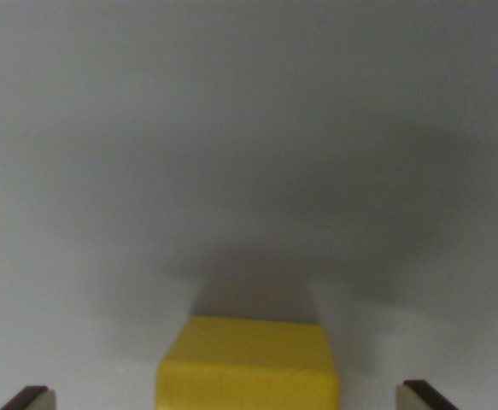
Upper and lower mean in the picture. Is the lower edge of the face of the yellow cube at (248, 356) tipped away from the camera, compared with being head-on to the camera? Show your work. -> Normal (right, down, forward): [0.06, -0.99, -0.09]
Result: no
